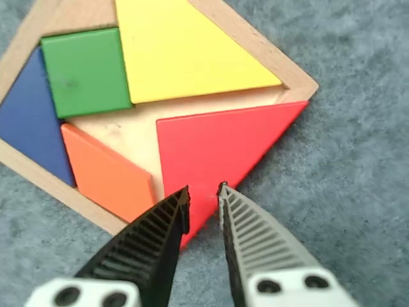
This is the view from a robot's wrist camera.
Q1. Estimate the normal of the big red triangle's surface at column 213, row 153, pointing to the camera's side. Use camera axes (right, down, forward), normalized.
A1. [-0.10, 0.28, -0.95]

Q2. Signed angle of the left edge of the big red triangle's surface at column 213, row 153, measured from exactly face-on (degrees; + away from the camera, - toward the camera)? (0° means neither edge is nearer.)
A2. 4

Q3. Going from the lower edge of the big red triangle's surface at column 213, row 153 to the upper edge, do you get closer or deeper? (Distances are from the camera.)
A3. closer

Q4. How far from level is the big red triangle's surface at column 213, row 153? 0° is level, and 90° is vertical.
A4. 4°

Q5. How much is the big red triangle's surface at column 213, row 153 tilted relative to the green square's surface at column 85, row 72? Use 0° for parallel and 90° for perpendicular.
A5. 4°

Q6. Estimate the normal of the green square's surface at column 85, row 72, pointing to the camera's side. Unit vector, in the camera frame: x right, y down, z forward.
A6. [-0.04, 0.25, -0.97]

